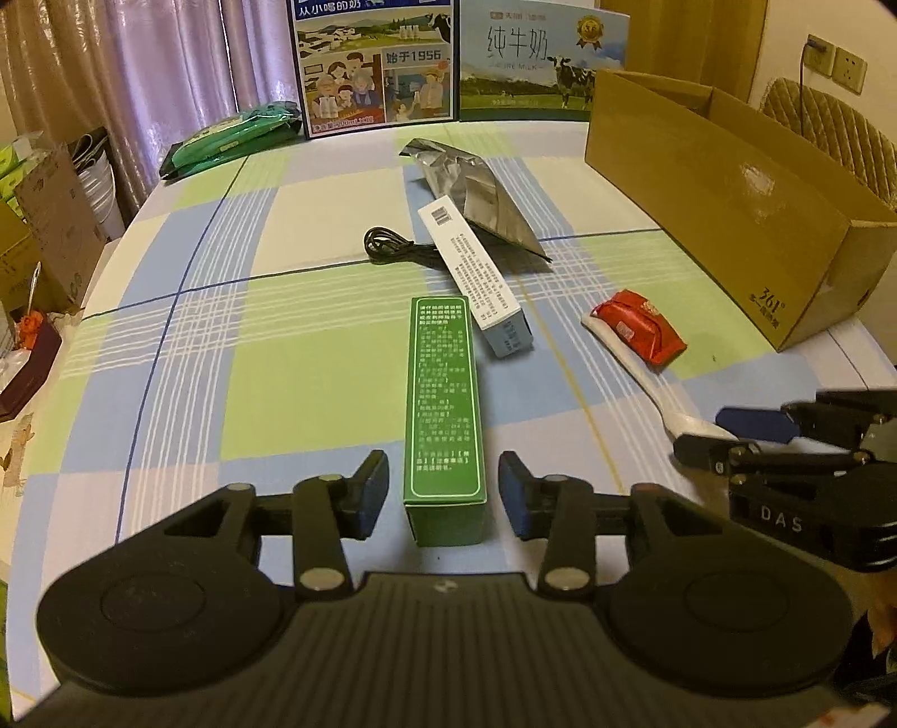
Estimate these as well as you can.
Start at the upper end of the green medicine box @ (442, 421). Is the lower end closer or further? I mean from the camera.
Closer.
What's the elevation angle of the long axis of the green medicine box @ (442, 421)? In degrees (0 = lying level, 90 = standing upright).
1°.
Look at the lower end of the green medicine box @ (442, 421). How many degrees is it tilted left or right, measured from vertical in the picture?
0°.
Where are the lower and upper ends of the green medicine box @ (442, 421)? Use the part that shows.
(442, 546) and (442, 296)
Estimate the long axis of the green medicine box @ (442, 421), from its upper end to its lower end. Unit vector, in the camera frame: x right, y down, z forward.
x=0.01, y=0.79, z=-0.61
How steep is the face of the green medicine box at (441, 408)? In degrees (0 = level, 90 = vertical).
1°.
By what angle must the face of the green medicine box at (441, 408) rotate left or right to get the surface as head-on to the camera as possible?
Turn it 2° right.
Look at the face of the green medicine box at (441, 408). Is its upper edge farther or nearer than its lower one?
Farther.
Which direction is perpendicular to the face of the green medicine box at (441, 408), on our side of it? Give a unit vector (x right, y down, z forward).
x=-0.02, y=-0.63, z=-0.77
